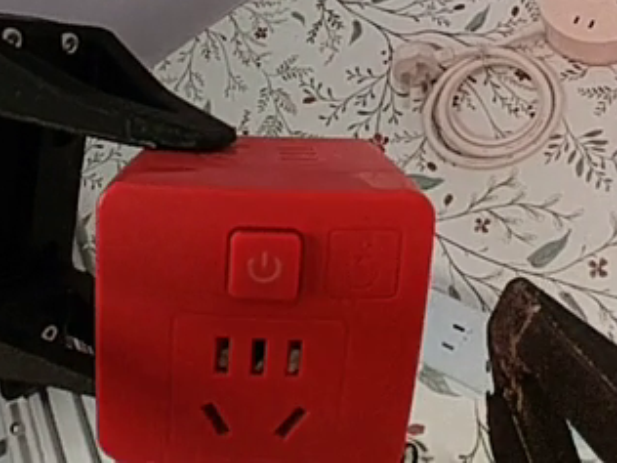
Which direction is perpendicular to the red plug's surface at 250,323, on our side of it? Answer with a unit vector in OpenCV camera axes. x=0.09, y=0.29, z=-0.95
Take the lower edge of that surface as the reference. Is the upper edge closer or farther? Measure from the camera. closer
